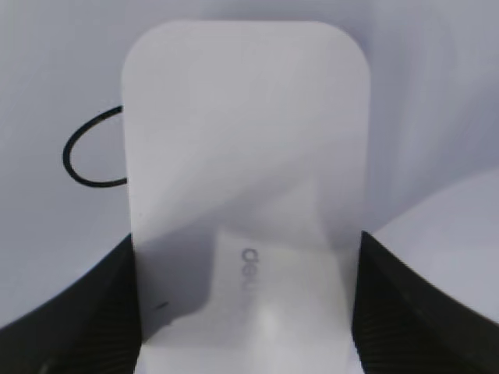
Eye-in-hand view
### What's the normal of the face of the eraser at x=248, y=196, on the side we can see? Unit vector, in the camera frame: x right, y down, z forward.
x=0.03, y=0.27, z=-0.96

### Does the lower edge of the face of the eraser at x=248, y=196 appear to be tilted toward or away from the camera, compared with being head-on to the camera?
Away.

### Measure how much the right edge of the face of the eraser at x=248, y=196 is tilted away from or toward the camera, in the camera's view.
Away by 2 deg.

